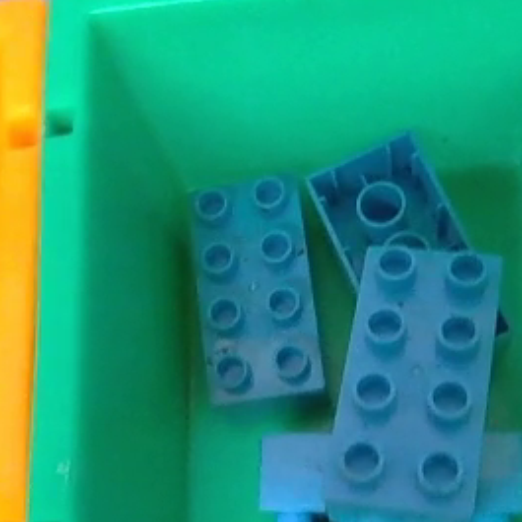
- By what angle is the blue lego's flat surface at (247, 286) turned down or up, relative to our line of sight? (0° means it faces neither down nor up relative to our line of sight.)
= 21° up
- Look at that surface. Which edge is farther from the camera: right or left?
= Left
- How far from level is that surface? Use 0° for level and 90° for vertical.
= 1°
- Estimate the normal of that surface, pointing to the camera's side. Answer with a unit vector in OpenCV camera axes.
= (-0.20, -0.38, -0.90)
